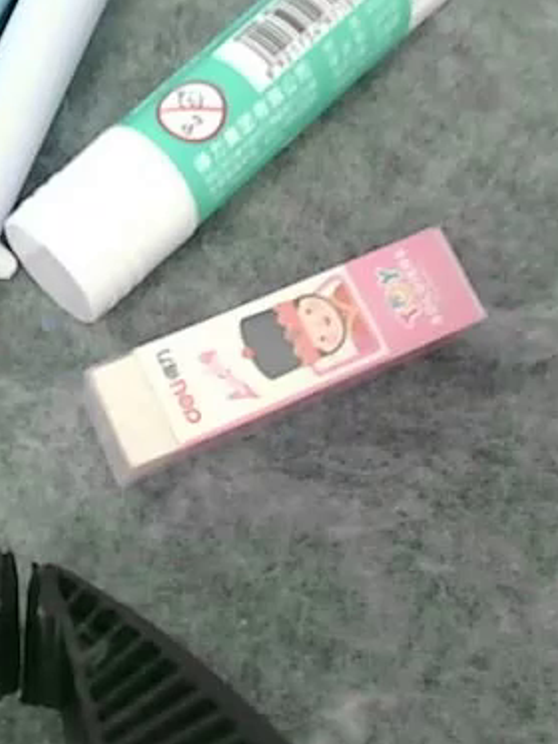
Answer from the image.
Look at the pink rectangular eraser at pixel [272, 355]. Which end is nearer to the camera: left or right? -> the left end
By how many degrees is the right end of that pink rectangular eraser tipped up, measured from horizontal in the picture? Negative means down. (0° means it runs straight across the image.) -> 22
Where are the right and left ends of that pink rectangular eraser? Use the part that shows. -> [470, 276] and [94, 426]
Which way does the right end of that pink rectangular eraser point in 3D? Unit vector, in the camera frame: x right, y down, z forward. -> x=0.86, y=-0.35, z=0.38
